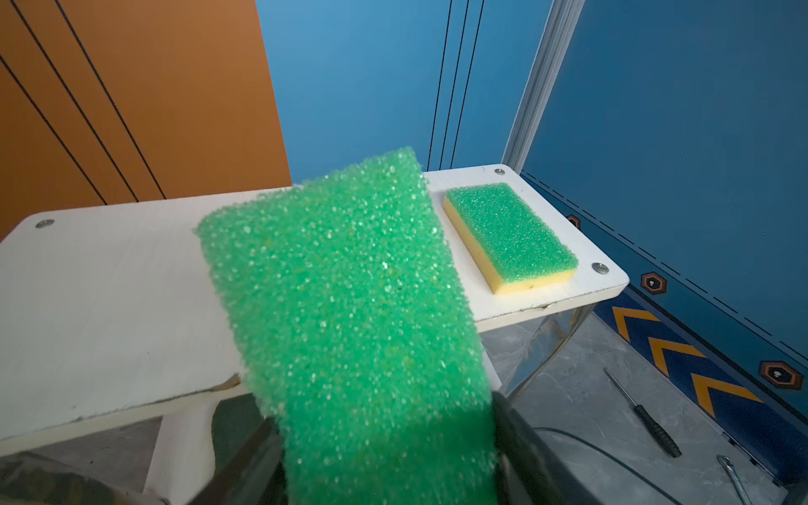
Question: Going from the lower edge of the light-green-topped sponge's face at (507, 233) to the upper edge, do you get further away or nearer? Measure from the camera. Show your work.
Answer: Normal (right, down, forward): [0.05, -0.71, -0.70]
Result: Further away

